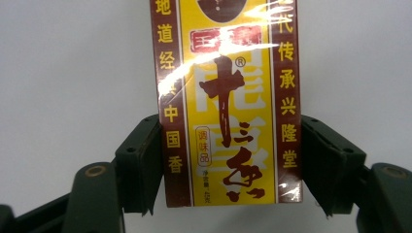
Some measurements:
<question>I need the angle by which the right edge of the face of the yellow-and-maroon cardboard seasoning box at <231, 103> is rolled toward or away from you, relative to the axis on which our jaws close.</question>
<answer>3 degrees toward</answer>
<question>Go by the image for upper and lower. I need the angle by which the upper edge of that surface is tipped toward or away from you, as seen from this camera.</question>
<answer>4 degrees toward</answer>
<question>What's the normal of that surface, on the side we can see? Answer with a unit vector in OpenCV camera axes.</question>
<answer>x=-0.06, y=0.13, z=-0.99</answer>
